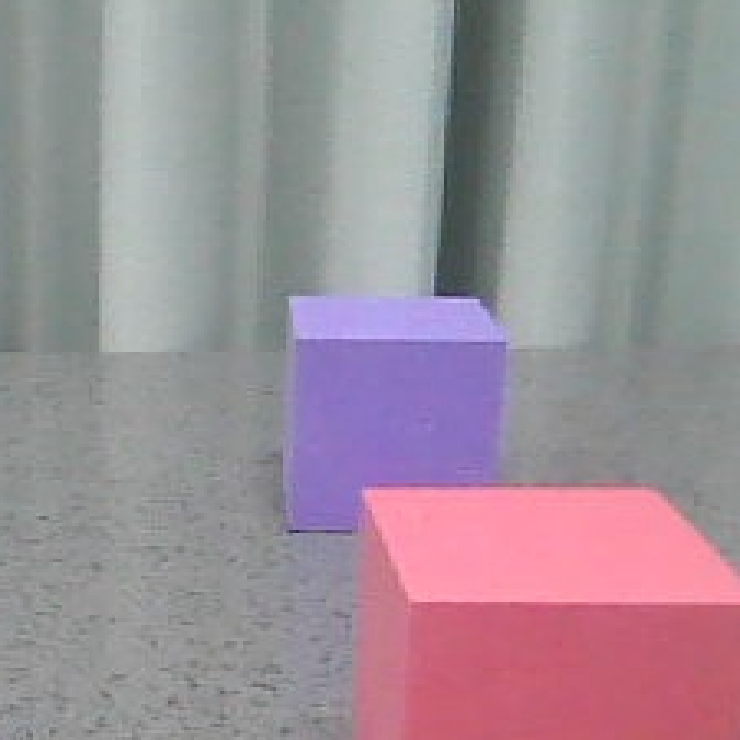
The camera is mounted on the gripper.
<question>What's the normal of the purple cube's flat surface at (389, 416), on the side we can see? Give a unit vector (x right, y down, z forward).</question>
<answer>x=0.09, y=0.27, z=-0.96</answer>
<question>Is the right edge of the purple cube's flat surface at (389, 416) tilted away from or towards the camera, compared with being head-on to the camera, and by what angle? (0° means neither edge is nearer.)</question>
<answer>6 degrees away from the camera.</answer>
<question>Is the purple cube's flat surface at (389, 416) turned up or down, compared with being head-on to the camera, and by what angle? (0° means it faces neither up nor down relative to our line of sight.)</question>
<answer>17 degrees down.</answer>
